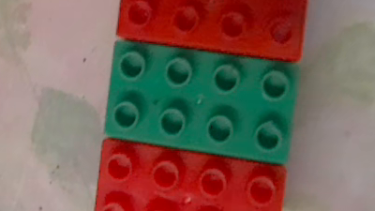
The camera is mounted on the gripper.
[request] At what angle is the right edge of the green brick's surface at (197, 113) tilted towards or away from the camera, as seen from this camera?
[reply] 1° towards the camera
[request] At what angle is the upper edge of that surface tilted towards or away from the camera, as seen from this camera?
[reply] 0°
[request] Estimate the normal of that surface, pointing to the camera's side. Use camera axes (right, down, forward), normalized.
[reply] x=-0.04, y=0.00, z=-1.00
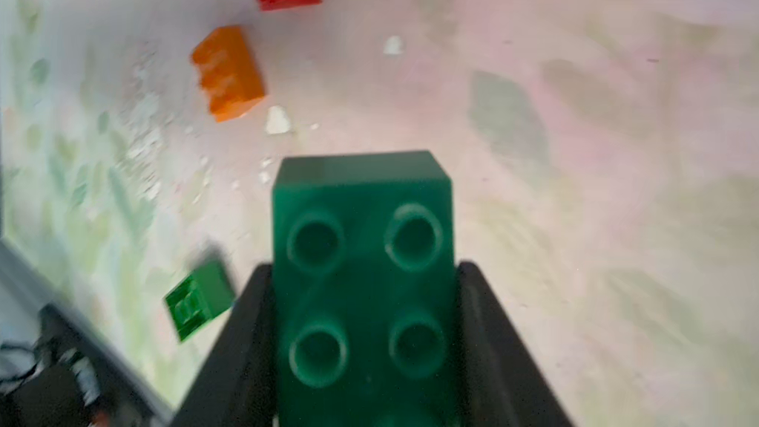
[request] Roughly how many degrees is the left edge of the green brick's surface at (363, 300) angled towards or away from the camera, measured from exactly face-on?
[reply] 1° towards the camera
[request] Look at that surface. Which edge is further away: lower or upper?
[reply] the lower edge
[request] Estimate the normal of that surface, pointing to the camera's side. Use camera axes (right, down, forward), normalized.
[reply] x=0.05, y=0.33, z=-0.94
